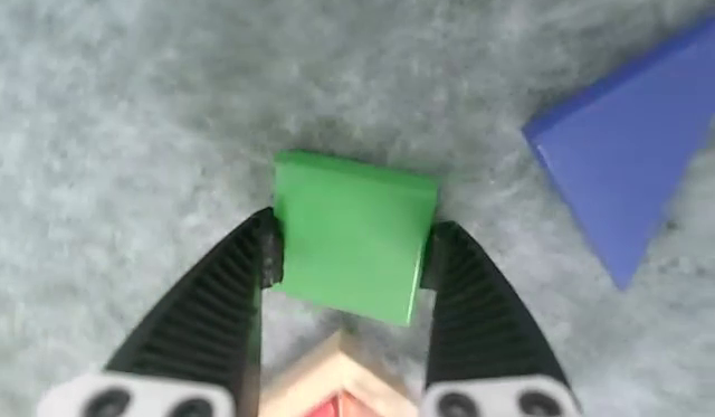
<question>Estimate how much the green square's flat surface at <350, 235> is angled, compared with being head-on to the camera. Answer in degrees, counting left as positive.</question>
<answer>13</answer>
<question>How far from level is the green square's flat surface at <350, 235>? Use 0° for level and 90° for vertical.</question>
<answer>6°</answer>
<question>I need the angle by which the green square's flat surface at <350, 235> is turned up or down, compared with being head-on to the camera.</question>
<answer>29° down</answer>
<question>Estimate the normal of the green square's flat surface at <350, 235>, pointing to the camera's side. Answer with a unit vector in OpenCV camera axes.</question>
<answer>[-0.19, 0.44, -0.88]</answer>
